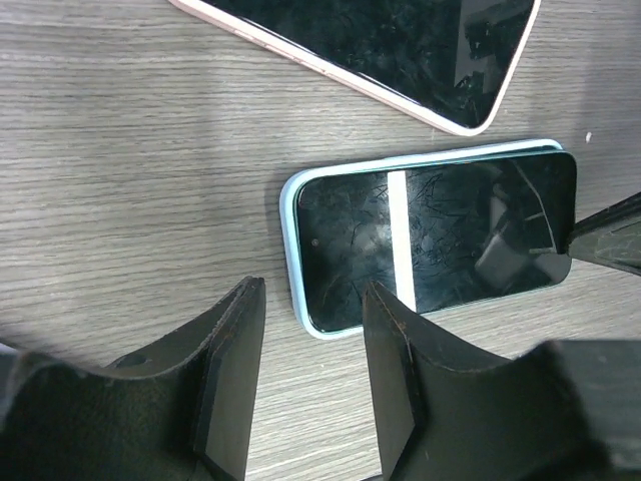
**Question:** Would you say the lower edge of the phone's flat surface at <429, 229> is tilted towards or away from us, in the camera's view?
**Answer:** away

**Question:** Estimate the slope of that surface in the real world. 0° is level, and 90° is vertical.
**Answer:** 1°

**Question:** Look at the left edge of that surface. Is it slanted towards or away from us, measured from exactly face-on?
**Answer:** towards

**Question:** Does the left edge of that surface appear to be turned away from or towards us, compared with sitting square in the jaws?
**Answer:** towards

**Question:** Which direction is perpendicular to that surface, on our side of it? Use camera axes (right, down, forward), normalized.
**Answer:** (0.32, 0.23, -0.92)

